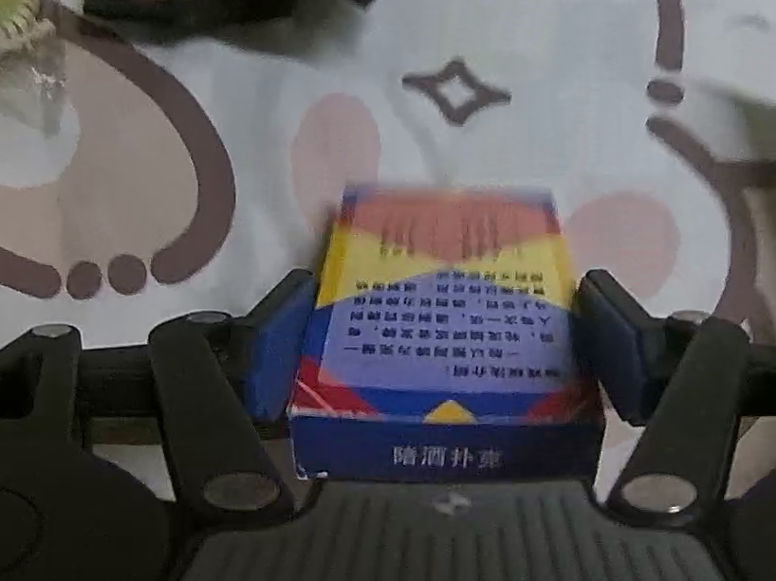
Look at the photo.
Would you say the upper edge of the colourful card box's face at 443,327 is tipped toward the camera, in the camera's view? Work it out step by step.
Normal (right, down, forward): x=-0.02, y=-0.73, z=-0.68
Result: No.
